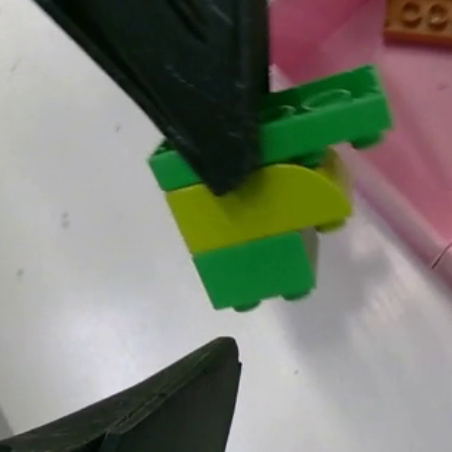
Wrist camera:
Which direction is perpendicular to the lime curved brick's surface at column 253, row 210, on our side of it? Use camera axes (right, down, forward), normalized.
[-0.21, 0.43, -0.88]

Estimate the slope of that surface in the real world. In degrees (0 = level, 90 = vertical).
37°

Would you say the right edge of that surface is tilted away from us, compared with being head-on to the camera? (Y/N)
N

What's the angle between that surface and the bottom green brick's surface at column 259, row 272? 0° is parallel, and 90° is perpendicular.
1°

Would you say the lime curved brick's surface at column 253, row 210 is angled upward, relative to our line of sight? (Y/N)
N

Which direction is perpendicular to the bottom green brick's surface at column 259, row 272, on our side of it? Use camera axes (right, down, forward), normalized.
[-0.20, 0.42, -0.89]

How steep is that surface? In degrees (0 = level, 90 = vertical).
36°

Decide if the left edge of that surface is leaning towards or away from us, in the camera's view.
away from us

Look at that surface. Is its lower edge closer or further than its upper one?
further

